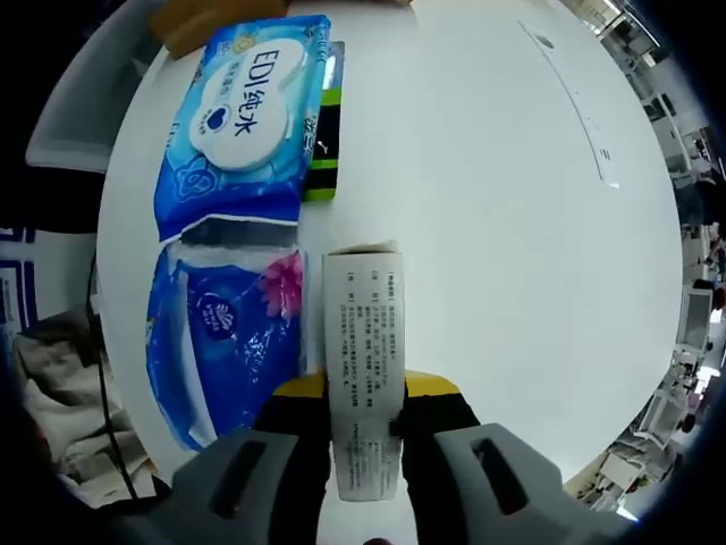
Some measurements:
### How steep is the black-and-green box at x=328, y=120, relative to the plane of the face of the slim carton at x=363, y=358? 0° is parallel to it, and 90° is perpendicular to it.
1 deg.

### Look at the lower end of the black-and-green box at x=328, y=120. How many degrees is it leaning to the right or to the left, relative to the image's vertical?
To the left by 6 deg.

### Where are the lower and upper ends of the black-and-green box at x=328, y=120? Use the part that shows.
x=321, y=202 and x=340, y=41

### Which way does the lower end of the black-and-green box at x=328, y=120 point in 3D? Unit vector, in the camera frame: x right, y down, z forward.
[-0.02, 1.00, -0.01]

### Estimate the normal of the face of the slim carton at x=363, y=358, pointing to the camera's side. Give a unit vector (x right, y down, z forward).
[0.04, -0.03, -1.00]

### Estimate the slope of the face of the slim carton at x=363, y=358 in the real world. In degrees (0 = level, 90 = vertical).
2 deg.

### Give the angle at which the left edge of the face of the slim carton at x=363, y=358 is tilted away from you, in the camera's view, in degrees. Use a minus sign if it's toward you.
-2

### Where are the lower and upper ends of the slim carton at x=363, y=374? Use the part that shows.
x=368, y=501 and x=359, y=244

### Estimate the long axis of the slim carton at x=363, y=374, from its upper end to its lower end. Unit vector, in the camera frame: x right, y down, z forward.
[0.03, 1.00, -0.02]

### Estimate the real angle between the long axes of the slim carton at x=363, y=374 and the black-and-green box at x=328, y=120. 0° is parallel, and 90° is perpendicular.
3 deg.

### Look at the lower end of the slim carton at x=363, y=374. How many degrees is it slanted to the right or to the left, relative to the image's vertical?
To the right by 2 deg.

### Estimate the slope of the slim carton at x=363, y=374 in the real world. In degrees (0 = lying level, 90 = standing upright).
2 deg.

